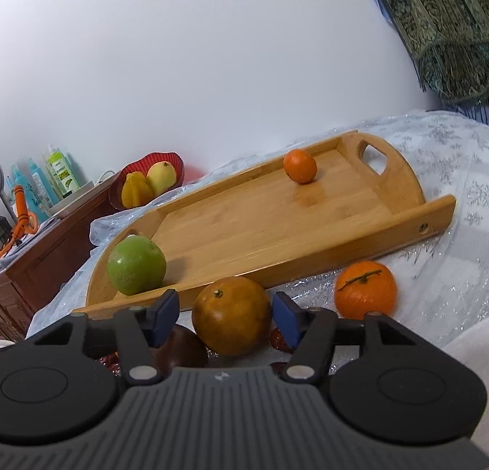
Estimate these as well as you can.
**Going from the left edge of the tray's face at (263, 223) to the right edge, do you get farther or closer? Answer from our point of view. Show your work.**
Normal (right, down, forward): [-0.41, -0.79, -0.46]
Result: closer

